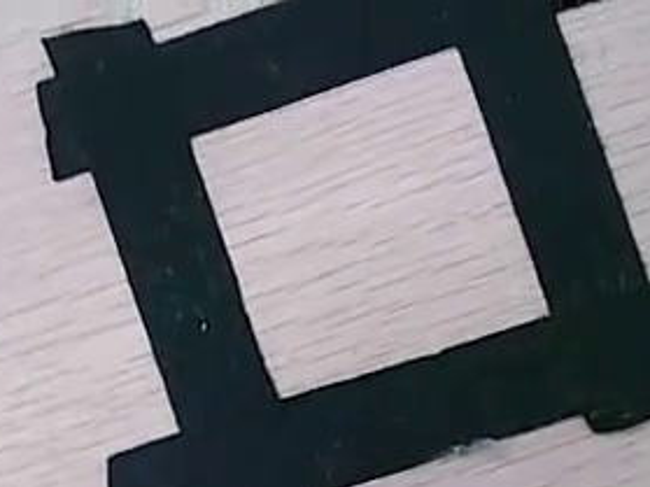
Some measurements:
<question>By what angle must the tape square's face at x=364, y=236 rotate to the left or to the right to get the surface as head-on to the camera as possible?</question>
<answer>turn it to the left by 6 degrees</answer>
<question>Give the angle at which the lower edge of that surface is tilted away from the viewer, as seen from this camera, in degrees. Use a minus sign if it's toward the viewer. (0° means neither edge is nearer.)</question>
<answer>-18</answer>
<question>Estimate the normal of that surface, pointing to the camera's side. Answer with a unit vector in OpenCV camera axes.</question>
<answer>(0.07, -0.31, -0.95)</answer>
